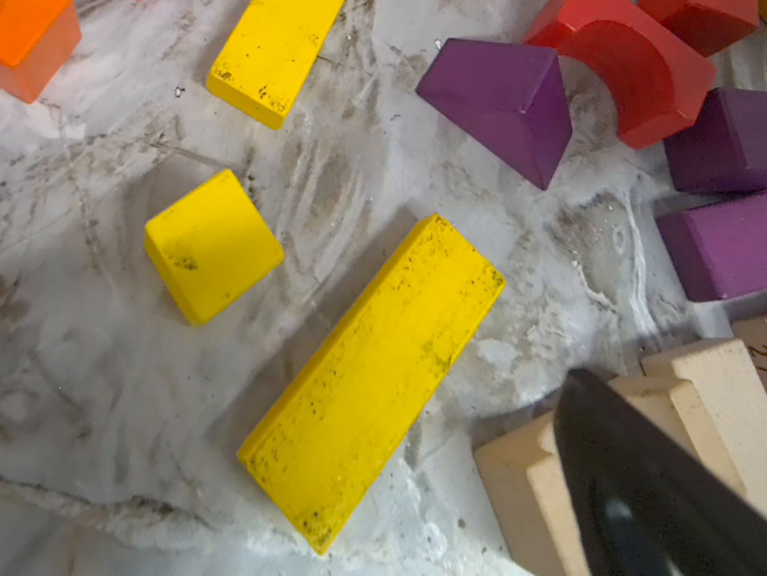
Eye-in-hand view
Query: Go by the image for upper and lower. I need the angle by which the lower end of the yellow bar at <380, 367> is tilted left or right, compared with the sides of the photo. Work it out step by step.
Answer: Ends: lower <279, 508>; upper <470, 240>
Result: left by 36°
